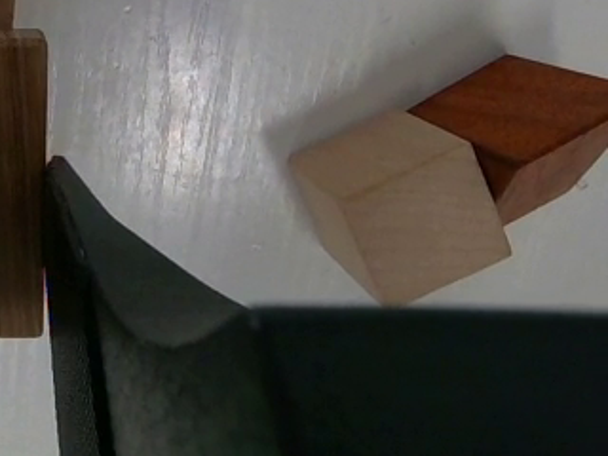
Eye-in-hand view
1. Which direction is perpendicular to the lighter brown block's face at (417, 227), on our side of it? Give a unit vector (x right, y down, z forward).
[0.34, 0.40, -0.85]
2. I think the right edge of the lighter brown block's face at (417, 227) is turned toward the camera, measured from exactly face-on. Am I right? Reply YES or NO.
NO
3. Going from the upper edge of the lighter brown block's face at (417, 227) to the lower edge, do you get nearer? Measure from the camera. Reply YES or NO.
NO
